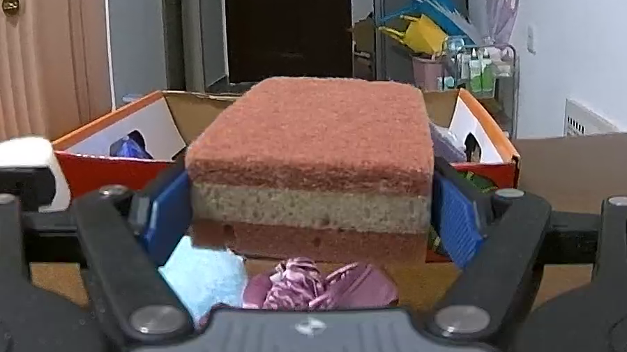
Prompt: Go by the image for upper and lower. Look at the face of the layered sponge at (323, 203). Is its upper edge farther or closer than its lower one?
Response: Closer.

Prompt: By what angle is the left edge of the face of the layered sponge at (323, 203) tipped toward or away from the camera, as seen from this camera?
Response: 4° away.

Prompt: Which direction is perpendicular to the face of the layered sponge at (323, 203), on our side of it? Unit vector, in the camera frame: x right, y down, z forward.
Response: x=-0.08, y=0.41, z=-0.91

